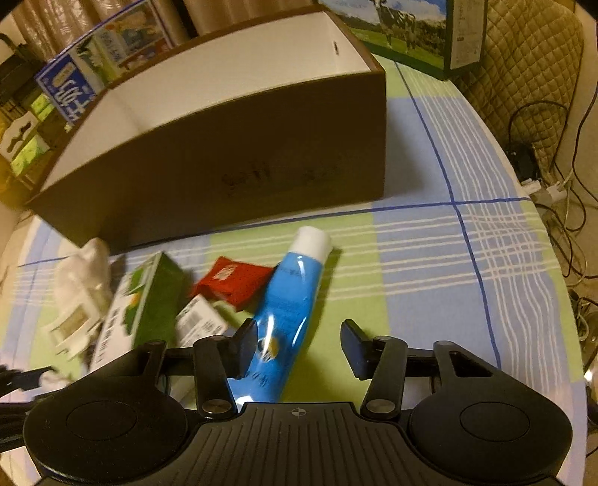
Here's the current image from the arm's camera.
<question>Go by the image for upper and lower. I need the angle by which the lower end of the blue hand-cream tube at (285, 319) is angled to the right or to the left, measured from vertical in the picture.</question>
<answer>17 deg left</answer>
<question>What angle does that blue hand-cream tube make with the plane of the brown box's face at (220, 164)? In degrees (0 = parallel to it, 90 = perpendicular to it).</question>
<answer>65 deg</answer>
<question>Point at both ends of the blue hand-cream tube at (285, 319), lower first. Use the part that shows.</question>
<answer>(257, 411) and (312, 227)</answer>
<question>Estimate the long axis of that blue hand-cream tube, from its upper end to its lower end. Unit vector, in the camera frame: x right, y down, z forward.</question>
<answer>(-0.28, 0.92, -0.27)</answer>
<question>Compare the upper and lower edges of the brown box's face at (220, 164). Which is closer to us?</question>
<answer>upper</answer>
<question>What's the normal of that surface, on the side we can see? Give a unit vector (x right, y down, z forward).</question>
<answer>(0.07, 0.86, -0.51)</answer>
